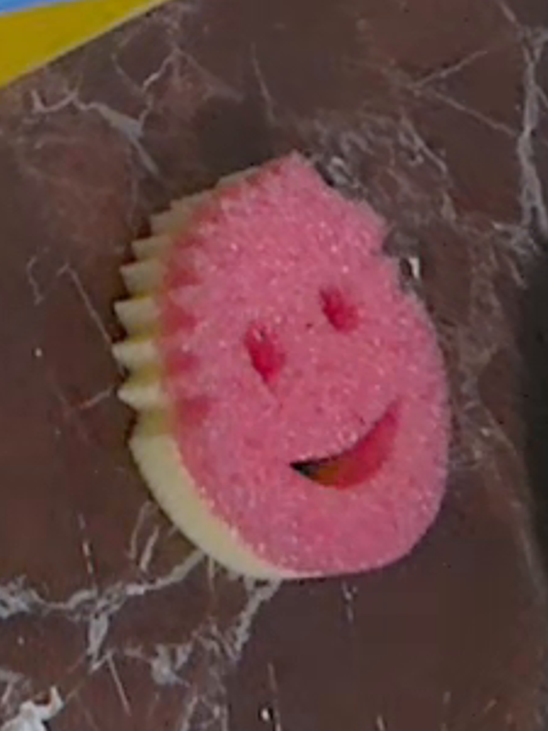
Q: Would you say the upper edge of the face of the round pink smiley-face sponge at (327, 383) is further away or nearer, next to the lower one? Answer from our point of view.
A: further away
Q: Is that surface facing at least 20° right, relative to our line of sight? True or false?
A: true
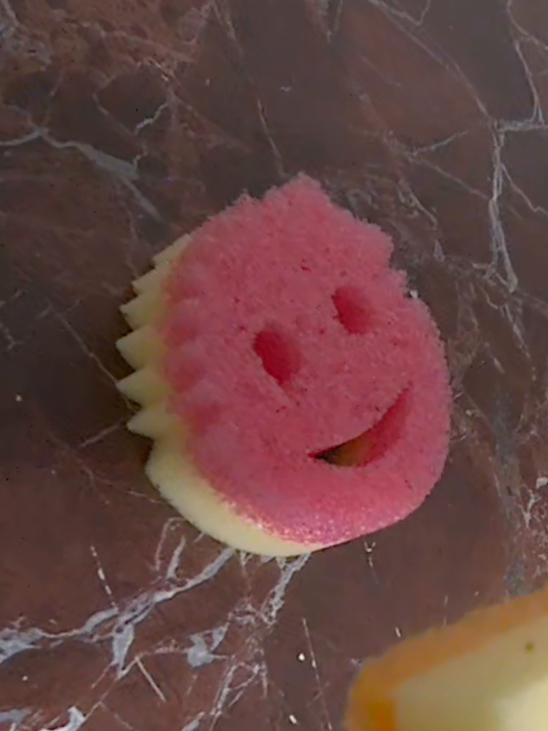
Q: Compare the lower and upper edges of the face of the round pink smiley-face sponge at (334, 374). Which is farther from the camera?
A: upper
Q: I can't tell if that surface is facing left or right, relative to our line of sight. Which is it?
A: right
